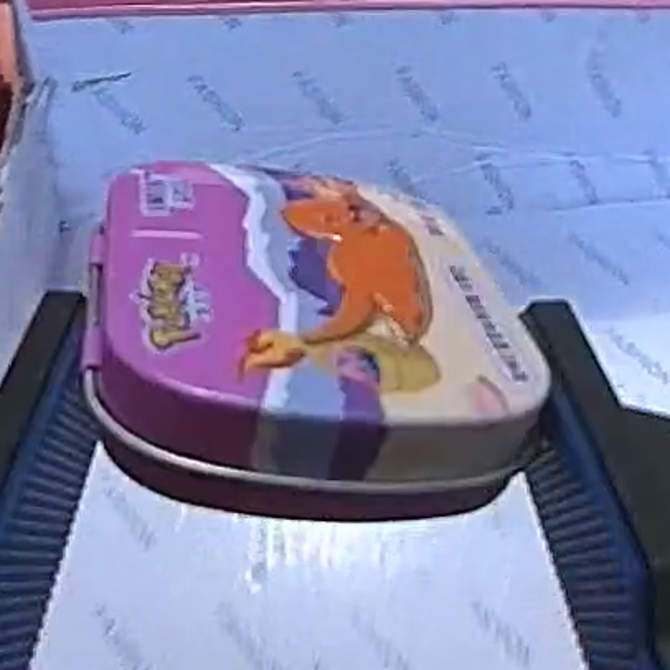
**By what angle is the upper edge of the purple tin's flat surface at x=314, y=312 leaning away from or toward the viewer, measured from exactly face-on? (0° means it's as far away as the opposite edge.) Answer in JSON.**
{"direction": "away", "degrees": 53}

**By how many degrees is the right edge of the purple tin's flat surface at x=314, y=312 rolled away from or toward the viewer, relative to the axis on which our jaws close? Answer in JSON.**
{"direction": "away", "degrees": 8}

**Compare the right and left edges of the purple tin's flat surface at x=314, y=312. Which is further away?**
Right.

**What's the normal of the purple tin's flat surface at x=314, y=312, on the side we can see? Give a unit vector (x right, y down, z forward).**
(0.16, -0.78, -0.61)

